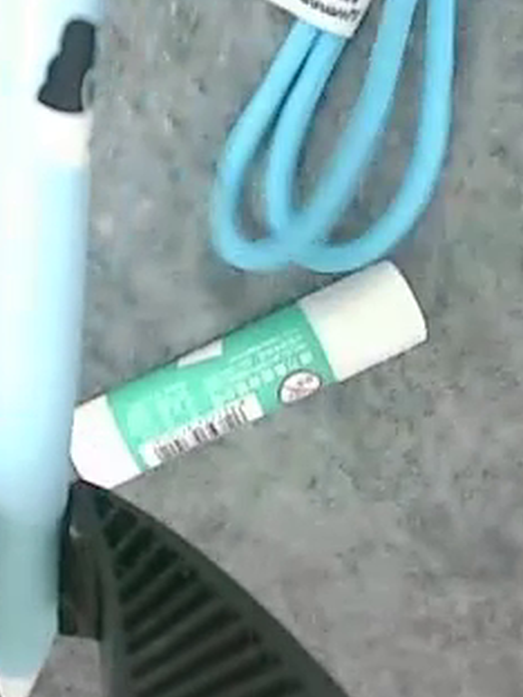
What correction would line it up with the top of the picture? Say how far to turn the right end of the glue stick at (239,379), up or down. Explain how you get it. Ends: right (414,294); left (71,460)
Result: turn it down by 26 deg
